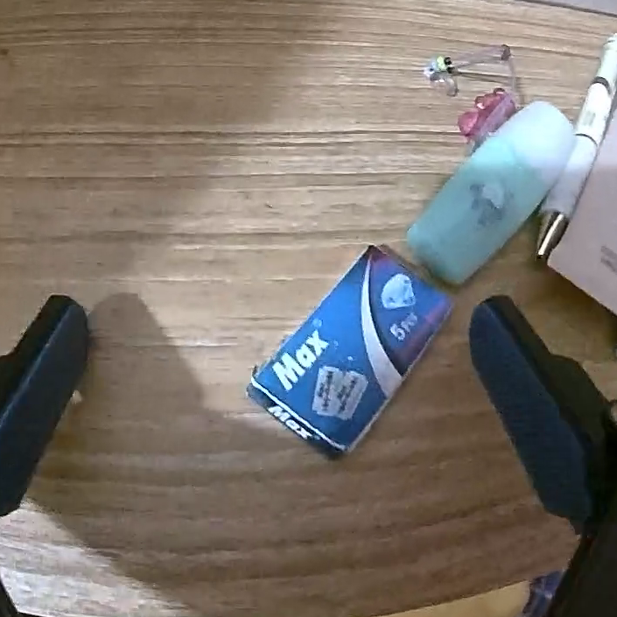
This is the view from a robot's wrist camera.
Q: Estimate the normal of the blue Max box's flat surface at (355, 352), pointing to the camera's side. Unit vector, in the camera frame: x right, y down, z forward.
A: [0.16, -0.35, -0.92]
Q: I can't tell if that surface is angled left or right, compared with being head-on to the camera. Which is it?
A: right
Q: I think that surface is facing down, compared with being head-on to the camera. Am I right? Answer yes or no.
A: no
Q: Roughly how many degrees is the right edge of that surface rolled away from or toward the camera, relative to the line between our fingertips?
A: 6° away
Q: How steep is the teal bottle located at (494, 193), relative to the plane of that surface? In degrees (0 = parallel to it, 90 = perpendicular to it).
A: 4°
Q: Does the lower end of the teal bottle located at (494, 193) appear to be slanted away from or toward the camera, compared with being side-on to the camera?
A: toward
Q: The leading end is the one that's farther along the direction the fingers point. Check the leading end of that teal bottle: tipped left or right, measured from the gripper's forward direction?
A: right
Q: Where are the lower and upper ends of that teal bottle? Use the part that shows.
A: (423, 272) and (561, 111)
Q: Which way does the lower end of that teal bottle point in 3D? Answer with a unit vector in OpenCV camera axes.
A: [-0.71, 0.65, -0.29]
